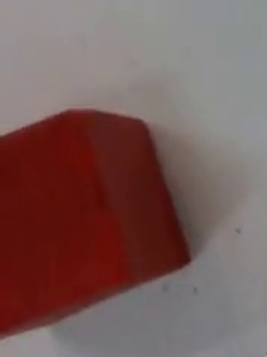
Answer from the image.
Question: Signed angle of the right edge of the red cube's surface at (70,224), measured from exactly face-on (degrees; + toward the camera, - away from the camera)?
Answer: 23

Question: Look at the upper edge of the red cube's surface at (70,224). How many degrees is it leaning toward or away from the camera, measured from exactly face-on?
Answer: away by 2 degrees

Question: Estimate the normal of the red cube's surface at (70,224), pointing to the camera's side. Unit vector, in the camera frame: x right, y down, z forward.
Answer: [-0.34, -0.07, -0.94]

